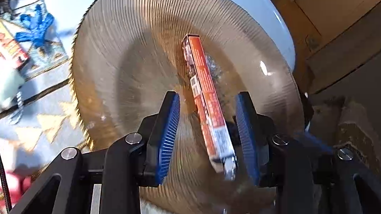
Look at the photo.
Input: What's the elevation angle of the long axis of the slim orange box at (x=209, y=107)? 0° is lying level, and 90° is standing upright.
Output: 1 degree
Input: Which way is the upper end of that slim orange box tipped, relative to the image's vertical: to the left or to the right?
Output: To the left
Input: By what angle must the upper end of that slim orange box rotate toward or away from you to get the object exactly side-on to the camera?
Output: Turn it 15 degrees toward me
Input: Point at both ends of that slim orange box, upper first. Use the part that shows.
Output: (x=190, y=34) and (x=228, y=180)
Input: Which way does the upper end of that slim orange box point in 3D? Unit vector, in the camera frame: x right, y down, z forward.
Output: (-0.21, -0.94, 0.25)
